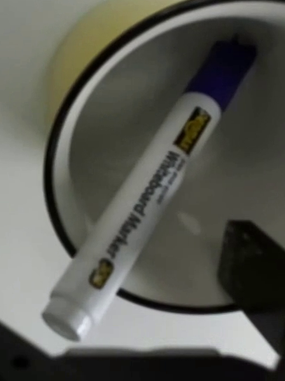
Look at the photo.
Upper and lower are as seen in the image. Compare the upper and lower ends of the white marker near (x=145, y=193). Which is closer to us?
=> Lower
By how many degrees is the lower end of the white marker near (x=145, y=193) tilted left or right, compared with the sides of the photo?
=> 31° left
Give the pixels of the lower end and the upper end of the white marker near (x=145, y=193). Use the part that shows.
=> (x=60, y=334) and (x=236, y=39)
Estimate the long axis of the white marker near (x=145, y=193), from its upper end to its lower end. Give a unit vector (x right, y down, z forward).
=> x=-0.42, y=0.73, z=-0.54
